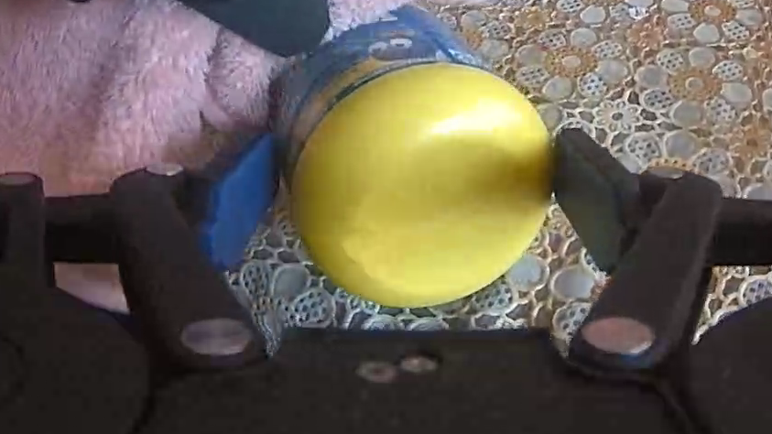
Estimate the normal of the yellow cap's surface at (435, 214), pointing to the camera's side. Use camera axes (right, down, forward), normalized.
x=0.19, y=0.51, z=-0.84
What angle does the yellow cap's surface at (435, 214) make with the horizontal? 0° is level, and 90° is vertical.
72 deg.
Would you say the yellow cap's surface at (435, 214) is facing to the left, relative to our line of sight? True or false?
False.
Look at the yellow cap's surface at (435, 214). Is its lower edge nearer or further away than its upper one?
Further away.
